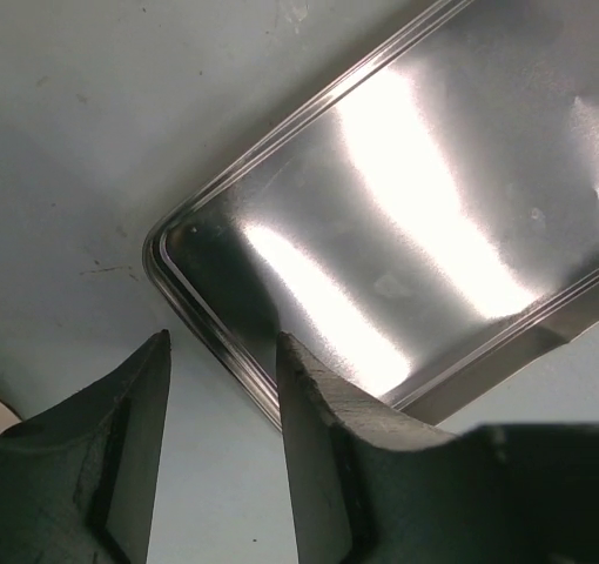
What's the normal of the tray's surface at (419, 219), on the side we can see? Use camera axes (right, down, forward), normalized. (0.27, 0.36, -0.89)
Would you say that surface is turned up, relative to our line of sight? No
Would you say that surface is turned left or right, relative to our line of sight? Right
